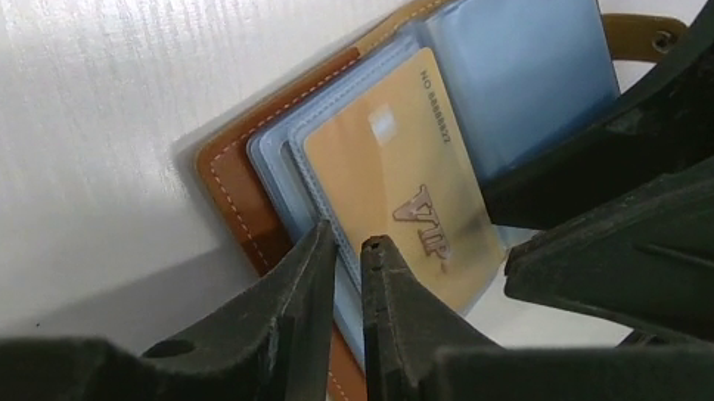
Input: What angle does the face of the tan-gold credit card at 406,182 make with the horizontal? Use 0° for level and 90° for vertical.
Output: 1°.
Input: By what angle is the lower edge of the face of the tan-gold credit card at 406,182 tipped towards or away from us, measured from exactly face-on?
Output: 8° away.
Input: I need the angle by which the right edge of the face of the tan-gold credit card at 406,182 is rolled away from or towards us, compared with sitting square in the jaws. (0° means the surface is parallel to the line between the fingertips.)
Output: 41° away.
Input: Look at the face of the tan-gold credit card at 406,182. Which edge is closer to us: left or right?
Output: Left.
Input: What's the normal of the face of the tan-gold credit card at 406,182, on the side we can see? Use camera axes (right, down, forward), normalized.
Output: x=0.64, y=0.13, z=-0.76
